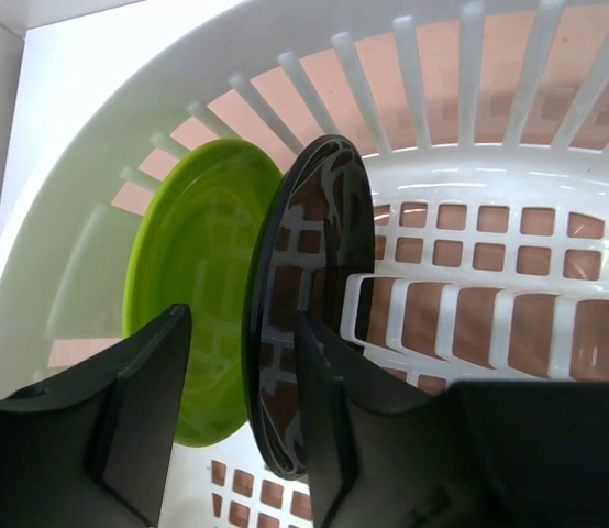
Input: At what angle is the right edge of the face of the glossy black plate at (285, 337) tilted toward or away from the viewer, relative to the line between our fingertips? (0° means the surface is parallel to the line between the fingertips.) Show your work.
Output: Normal (right, down, forward): (0.94, 0.03, -0.33)
Line between the fingertips: (0.99, 0.01, 0.10)
Result: 65 degrees away.
